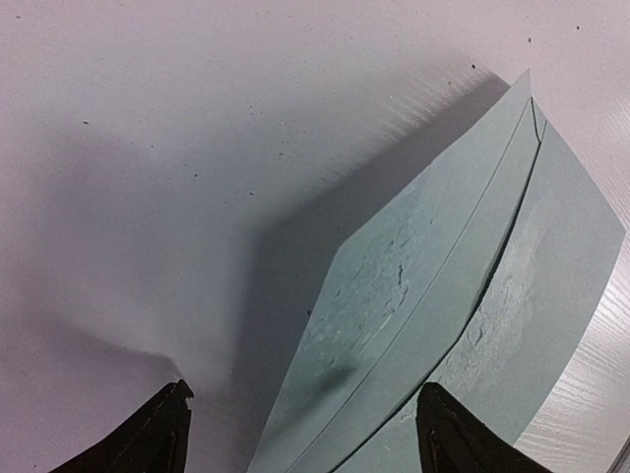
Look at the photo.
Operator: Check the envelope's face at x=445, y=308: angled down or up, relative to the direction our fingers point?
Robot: up
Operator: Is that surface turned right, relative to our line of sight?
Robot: yes
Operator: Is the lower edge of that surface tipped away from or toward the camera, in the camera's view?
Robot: away from the camera
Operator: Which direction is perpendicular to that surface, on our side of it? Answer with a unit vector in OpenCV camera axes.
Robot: x=0.18, y=0.07, z=-0.98
